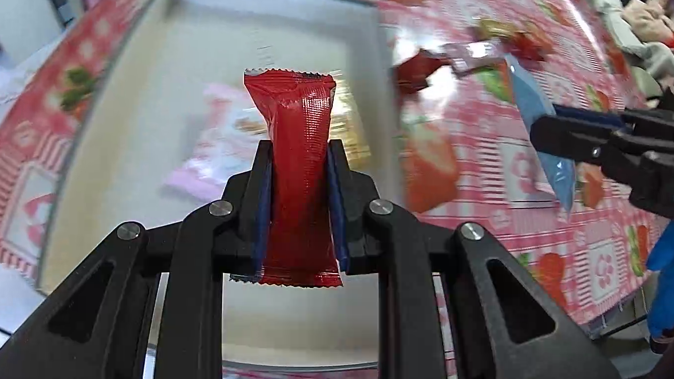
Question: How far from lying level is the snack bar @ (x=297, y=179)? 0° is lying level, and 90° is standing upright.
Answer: 16°

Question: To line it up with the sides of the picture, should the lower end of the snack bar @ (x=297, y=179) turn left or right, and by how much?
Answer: 0°

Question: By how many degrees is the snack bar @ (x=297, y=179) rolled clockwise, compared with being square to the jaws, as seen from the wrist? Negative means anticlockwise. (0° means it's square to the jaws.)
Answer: 0

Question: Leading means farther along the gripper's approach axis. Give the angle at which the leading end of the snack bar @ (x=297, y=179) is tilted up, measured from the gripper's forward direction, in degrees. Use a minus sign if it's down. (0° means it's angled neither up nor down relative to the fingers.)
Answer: 51

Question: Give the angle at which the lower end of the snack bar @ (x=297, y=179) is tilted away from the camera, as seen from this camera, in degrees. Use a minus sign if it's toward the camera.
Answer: -4

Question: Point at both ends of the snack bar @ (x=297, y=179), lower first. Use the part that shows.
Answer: (x=297, y=289) and (x=298, y=68)

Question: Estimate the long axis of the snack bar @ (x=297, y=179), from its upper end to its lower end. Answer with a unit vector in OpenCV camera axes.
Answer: x=0.02, y=1.00, z=-0.02

